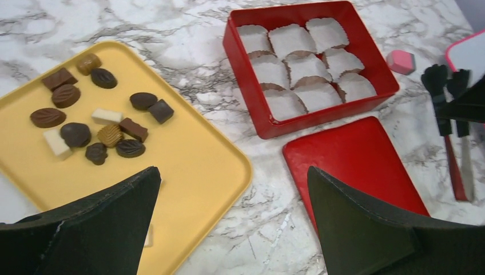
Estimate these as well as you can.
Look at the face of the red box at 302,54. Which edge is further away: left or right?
right
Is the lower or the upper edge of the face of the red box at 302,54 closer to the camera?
lower
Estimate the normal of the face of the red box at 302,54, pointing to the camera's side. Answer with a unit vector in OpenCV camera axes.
(0.20, -0.27, -0.94)
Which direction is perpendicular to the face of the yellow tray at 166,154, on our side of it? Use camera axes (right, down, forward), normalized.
(0.23, -0.35, -0.91)
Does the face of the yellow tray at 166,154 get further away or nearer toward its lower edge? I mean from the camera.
nearer
